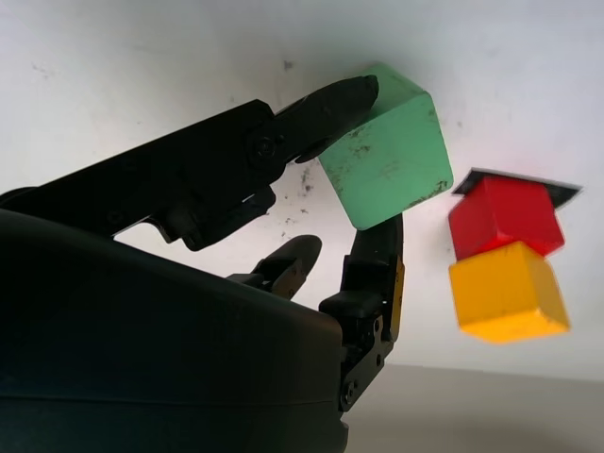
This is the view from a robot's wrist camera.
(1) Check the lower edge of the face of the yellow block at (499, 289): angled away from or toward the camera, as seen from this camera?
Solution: Toward.
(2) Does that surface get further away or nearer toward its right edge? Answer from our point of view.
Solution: Nearer.
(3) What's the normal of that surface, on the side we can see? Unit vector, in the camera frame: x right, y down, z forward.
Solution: [-0.80, -0.33, -0.49]
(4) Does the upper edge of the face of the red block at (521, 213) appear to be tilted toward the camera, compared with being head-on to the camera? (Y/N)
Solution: N
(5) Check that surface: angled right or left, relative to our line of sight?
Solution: Right.
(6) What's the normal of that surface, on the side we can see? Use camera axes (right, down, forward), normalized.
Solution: [0.16, -0.51, -0.84]
